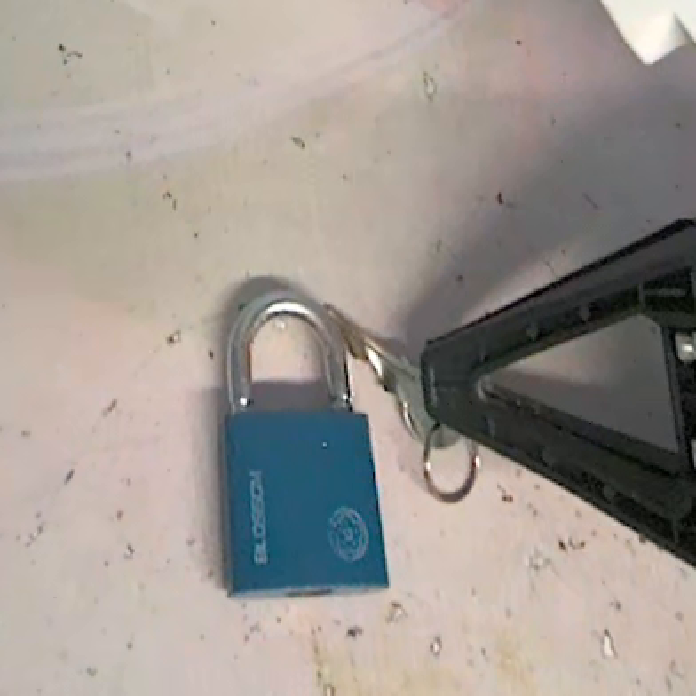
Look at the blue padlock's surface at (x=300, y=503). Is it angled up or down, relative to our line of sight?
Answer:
up
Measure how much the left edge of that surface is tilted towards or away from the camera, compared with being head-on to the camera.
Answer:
16° towards
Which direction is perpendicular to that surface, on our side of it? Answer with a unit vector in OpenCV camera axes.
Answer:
[0.29, -0.27, -0.92]
